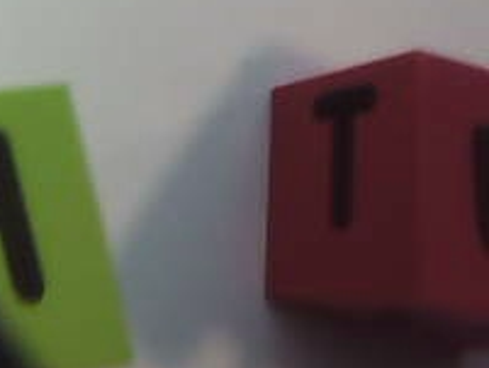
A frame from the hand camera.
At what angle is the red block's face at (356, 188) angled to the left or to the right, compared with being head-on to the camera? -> Left by 53 degrees.
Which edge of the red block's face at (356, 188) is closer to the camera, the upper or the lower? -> Lower.
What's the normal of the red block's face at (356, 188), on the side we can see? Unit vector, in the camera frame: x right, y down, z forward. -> [-0.83, -0.19, -0.53]
